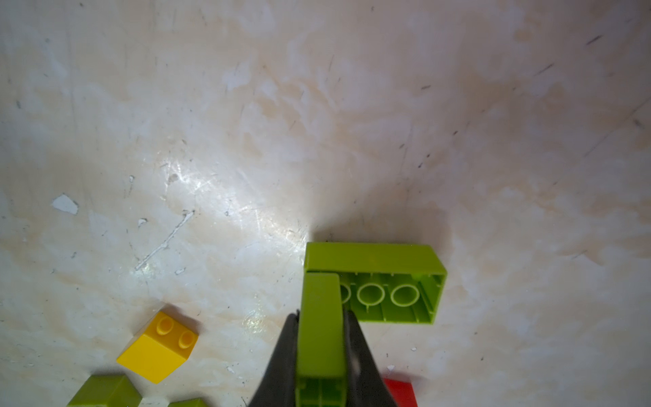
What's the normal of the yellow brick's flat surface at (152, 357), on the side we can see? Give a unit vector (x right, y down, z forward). x=0.00, y=0.44, z=-0.90
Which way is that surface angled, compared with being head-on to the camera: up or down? down
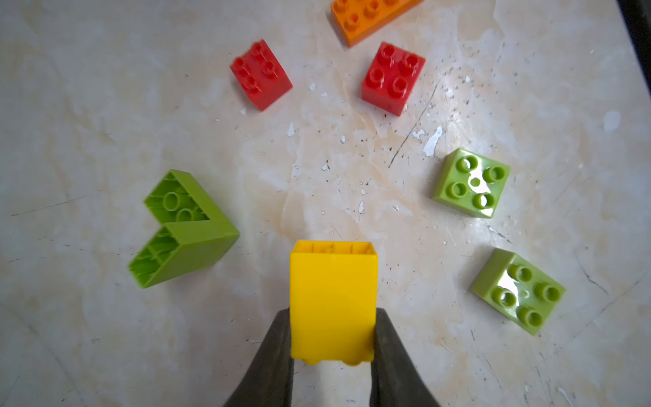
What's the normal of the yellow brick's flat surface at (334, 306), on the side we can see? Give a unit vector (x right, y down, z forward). x=-0.05, y=0.13, z=-0.99
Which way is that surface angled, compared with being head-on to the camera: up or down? down
